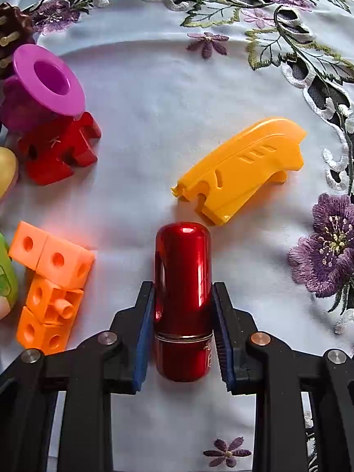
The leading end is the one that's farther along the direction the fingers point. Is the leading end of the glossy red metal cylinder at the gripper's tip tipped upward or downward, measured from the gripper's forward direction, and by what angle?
64° upward
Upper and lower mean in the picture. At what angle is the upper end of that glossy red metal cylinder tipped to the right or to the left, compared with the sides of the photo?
0°
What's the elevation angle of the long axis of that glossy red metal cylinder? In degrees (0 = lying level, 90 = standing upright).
5°
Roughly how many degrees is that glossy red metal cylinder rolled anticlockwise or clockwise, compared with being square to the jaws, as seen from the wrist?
0°
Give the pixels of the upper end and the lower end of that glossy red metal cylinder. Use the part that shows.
<183, 221> and <182, 382>
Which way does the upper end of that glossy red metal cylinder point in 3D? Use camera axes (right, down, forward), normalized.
(0.01, -0.99, 0.15)
